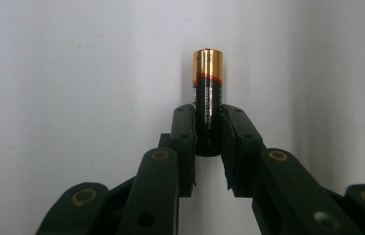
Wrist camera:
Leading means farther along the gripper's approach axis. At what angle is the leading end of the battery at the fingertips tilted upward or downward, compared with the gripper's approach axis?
upward by 75°
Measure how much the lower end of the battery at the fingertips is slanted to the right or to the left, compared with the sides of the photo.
to the left by 1°
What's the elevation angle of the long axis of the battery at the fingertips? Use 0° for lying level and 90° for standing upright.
1°
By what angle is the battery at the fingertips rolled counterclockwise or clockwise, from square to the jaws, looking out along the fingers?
0°
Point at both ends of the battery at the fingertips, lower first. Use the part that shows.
(207,156) and (209,49)
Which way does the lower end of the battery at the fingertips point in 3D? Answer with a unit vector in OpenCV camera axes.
x=-0.01, y=1.00, z=0.05
